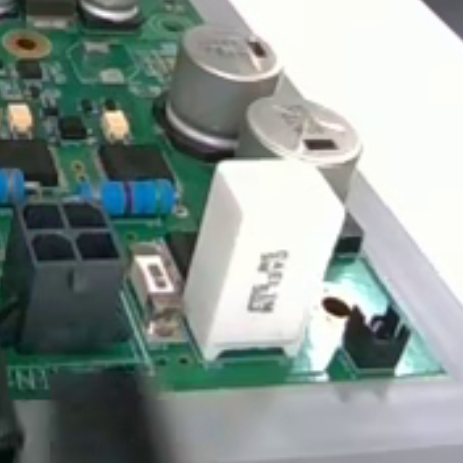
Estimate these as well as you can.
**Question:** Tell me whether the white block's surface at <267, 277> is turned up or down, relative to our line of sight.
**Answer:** Down

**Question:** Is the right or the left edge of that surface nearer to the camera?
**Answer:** Left

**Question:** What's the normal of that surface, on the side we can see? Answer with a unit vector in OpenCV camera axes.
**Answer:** (0.37, 0.58, -0.72)

